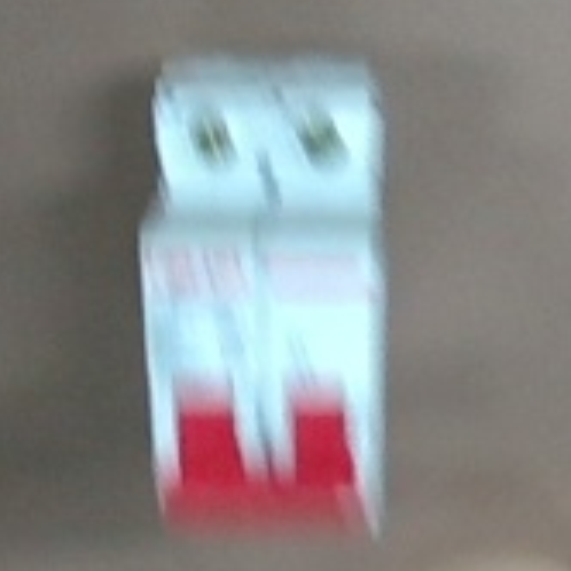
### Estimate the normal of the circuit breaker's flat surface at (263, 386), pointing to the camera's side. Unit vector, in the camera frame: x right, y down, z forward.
(-0.02, 0.20, -0.98)

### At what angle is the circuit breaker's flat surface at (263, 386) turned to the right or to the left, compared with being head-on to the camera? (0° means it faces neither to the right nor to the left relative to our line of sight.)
2 degrees left

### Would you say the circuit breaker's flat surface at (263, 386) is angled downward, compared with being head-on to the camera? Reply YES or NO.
YES

